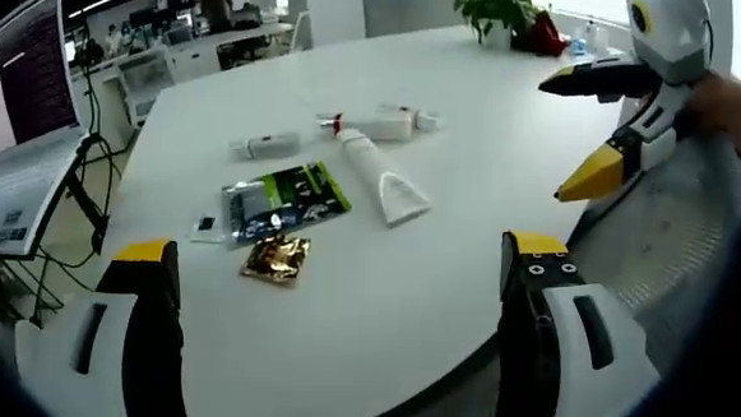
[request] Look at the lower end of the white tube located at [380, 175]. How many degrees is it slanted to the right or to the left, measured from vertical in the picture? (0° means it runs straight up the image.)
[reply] To the right by 36°.
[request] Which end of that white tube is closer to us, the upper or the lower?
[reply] The lower end.
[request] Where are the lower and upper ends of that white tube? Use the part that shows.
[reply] [414, 221] and [345, 128]
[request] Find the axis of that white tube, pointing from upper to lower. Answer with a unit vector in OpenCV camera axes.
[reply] x=0.45, y=0.72, z=-0.53
